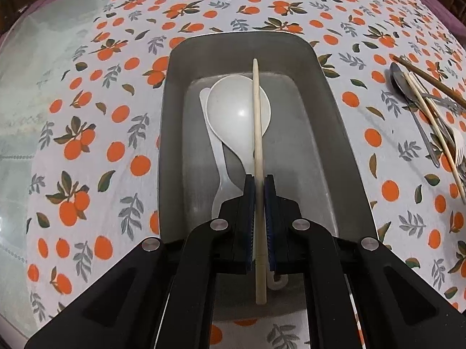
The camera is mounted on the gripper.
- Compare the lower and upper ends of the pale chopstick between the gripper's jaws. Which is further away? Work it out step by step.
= Ends: upper (255, 58); lower (263, 304)
Axis, lower to upper (right, down, forward): x=0.02, y=-0.94, z=0.33
Result: Upper
